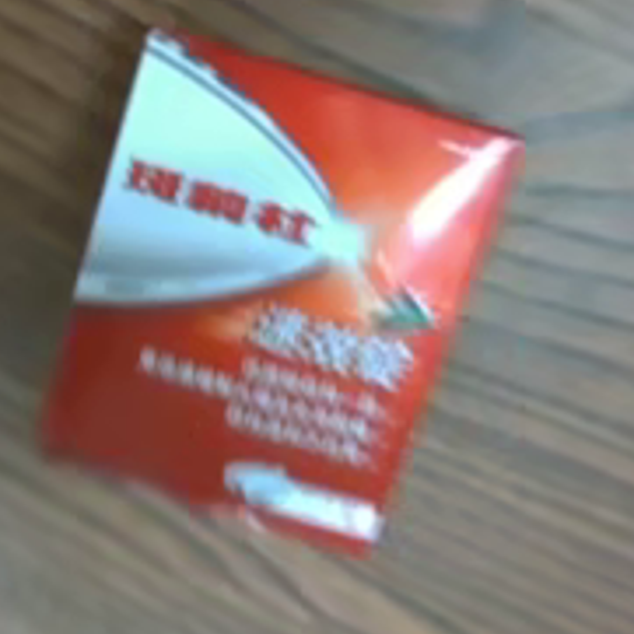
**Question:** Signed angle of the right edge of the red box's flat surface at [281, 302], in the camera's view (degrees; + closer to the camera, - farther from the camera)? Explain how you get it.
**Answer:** Normal (right, down, forward): (0.02, 0.20, -0.98)
Result: 0

